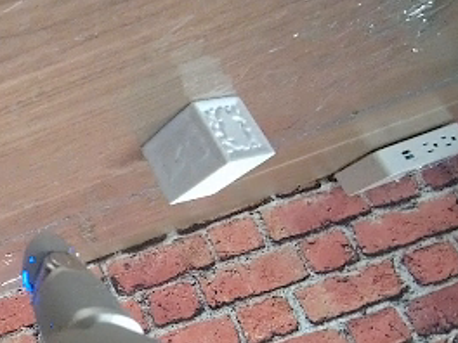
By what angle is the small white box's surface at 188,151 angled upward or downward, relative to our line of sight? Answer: Downward by 1°
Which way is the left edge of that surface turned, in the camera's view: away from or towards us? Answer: Away from us
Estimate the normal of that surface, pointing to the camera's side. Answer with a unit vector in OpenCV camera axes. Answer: [-0.44, 0.04, -0.90]
